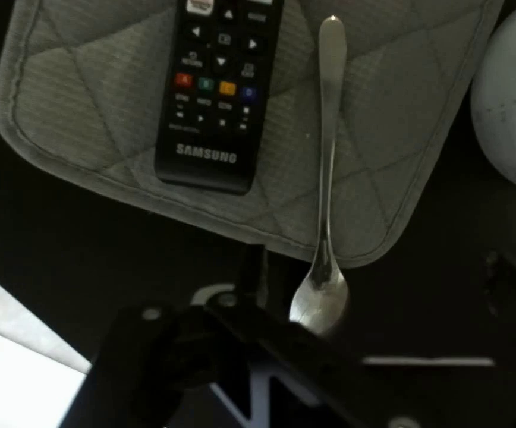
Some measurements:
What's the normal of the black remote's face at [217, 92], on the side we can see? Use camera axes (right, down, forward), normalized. [0.04, 0.17, -0.98]
